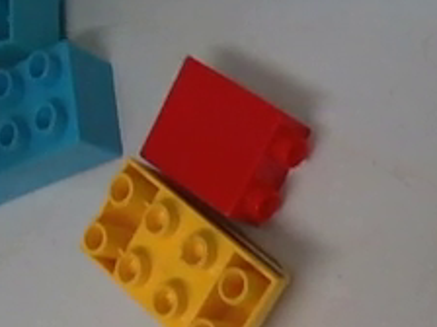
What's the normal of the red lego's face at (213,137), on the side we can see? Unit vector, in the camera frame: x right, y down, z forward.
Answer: (-0.57, -0.25, -0.78)
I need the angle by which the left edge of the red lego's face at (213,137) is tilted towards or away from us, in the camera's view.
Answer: 37° away from us
